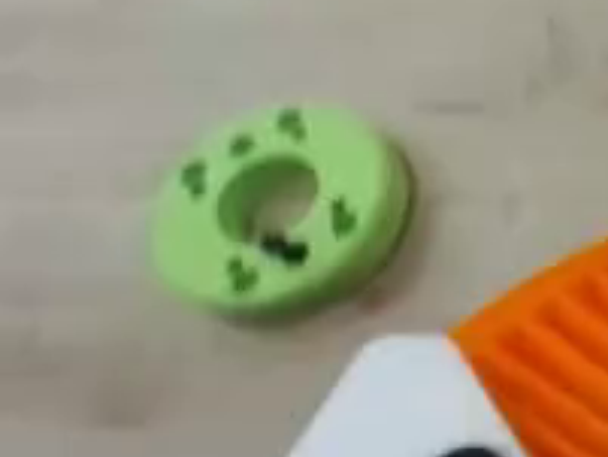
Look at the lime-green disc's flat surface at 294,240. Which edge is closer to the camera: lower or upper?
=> Lower.
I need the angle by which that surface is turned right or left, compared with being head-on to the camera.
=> Left by 33°.
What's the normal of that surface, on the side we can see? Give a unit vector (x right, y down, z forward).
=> x=-0.49, y=-0.42, z=-0.76
